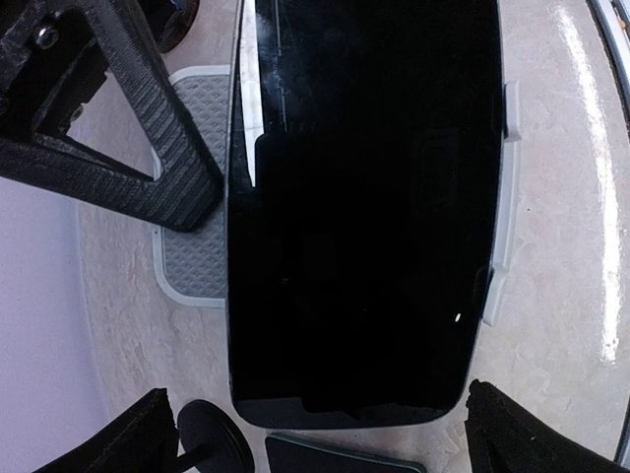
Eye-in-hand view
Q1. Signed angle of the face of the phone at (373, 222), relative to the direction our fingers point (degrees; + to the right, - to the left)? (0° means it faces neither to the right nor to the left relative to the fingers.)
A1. 1

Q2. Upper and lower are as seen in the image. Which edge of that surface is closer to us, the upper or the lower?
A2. the upper edge

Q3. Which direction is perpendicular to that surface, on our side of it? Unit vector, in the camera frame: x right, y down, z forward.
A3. x=0.01, y=0.18, z=-0.98

